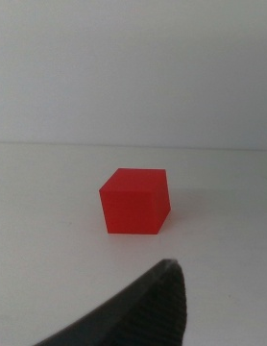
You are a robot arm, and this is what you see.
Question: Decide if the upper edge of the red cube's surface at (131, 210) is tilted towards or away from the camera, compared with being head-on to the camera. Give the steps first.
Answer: Normal (right, down, forward): x=-0.26, y=0.41, z=-0.87
Result: towards

